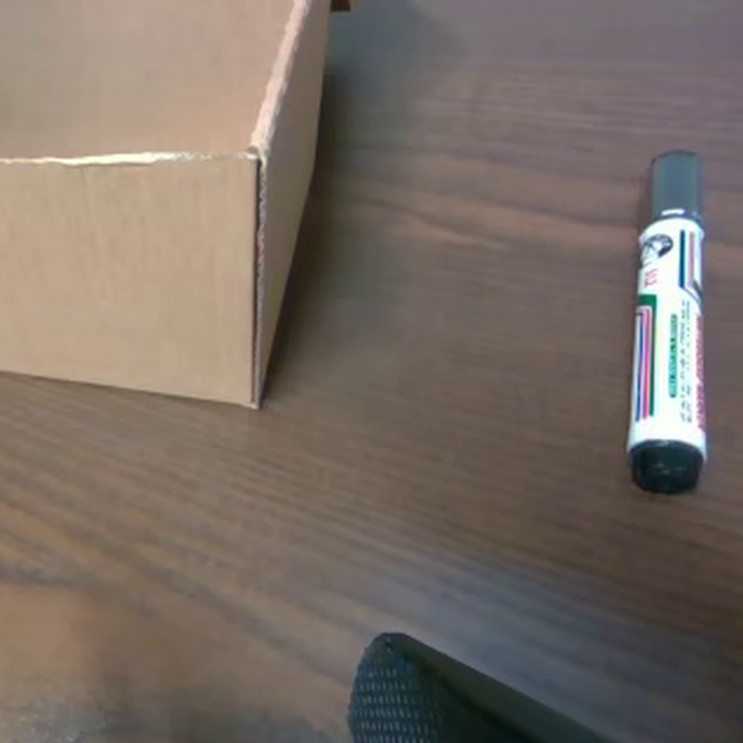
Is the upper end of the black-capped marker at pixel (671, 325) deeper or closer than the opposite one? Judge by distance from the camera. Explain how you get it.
Ends: upper (679, 151); lower (664, 492)
Axis, lower to upper (right, down, forward): [0.19, -0.71, 0.68]
Result: deeper

